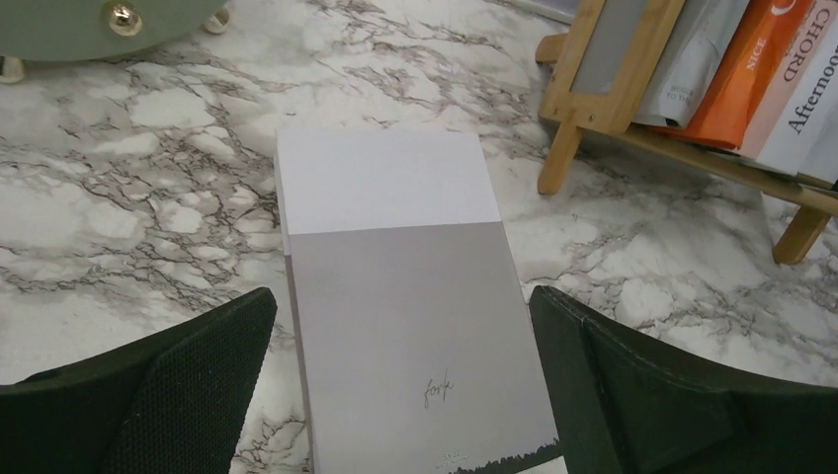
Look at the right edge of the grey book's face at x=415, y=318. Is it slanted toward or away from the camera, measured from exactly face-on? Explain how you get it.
Normal (right, down, forward): [0.34, -0.33, -0.88]
Result: Away

